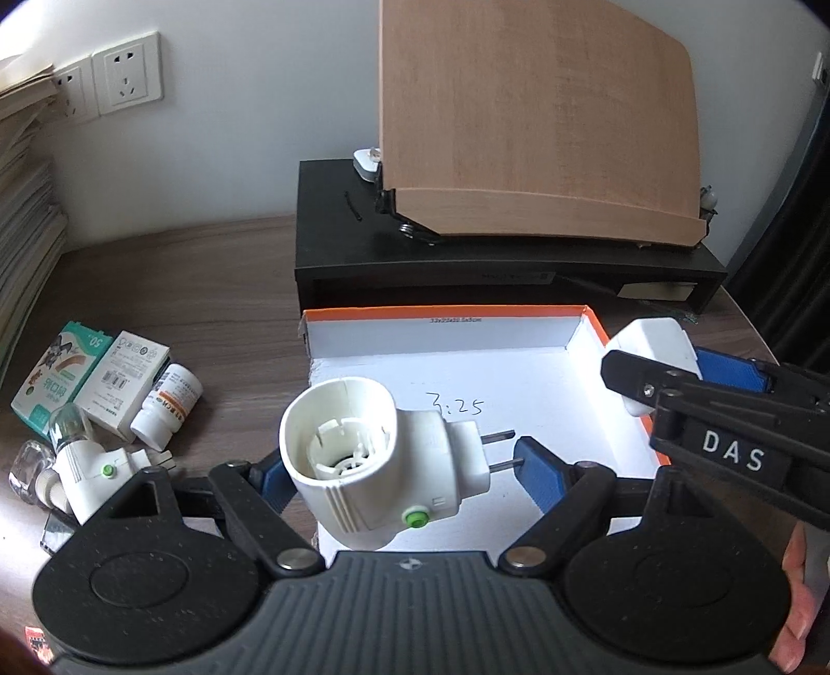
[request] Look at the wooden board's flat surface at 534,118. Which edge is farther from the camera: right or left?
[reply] Right
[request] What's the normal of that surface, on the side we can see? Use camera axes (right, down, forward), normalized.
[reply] x=0.27, y=0.31, z=-0.91
